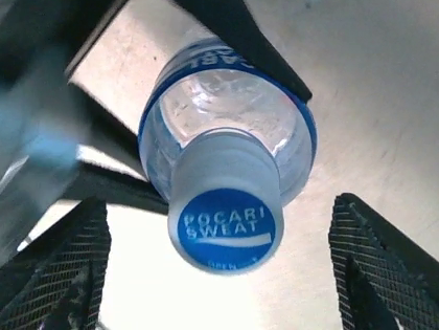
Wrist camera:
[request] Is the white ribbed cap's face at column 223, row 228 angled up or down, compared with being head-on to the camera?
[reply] down
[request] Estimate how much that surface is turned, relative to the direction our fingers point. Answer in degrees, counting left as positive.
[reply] -2
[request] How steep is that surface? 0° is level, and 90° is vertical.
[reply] 13 degrees
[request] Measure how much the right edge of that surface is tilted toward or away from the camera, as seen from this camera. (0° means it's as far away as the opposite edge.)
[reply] away from the camera by 2 degrees
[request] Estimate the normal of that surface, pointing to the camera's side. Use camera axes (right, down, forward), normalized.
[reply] x=0.02, y=0.33, z=-0.95
